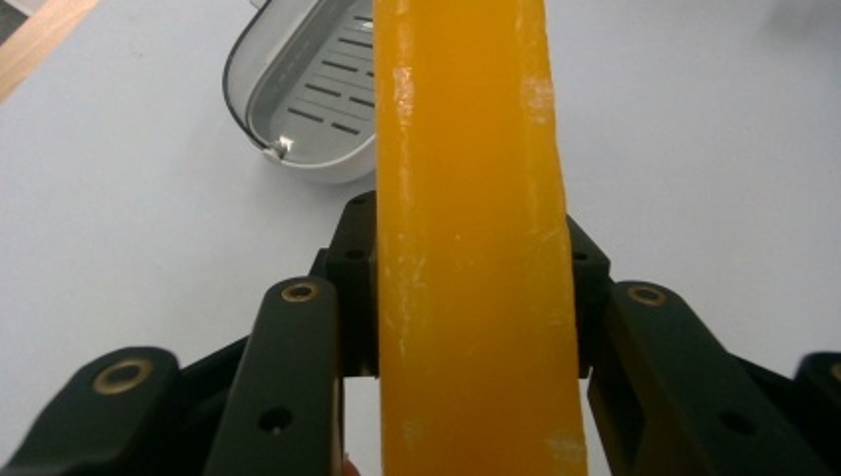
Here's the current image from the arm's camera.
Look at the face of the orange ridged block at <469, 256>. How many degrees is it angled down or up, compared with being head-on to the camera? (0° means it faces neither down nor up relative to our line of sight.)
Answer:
7 degrees up
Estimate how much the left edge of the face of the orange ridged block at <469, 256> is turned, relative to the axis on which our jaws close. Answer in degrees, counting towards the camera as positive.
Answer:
1
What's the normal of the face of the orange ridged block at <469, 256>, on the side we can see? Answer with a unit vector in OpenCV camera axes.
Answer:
x=0.02, y=-0.17, z=-0.99
